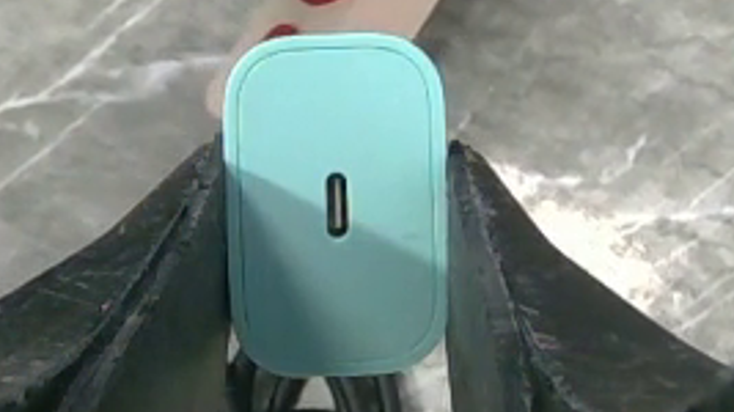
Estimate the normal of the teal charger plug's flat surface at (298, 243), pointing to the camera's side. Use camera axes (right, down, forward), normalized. x=0.04, y=0.18, z=-0.98
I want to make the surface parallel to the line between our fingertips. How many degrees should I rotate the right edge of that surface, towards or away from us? Turn it 4° towards us
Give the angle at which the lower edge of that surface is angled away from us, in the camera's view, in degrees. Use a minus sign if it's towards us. 12
